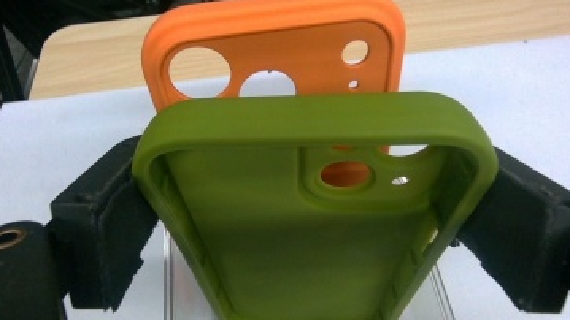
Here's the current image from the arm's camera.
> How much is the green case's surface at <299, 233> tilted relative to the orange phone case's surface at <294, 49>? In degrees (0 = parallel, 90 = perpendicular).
5°.
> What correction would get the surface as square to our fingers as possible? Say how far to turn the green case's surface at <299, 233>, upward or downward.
Turn it 22° up.
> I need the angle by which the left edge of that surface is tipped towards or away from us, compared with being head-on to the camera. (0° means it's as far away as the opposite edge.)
4° towards.
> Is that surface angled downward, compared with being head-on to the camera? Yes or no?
Yes.
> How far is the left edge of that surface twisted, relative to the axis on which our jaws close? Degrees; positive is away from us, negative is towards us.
1
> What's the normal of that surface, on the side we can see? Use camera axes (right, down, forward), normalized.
x=0.01, y=0.70, z=-0.71
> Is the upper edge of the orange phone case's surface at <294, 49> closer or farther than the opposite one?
Closer.
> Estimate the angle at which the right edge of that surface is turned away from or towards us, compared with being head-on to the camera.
7° away.
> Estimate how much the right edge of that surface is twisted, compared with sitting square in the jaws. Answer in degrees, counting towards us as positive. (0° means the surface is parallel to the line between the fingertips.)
-3
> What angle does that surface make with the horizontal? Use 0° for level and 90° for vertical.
66°.
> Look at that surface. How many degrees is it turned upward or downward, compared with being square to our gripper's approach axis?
20° down.
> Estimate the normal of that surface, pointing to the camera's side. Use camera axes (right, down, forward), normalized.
x=0.09, y=0.68, z=-0.73
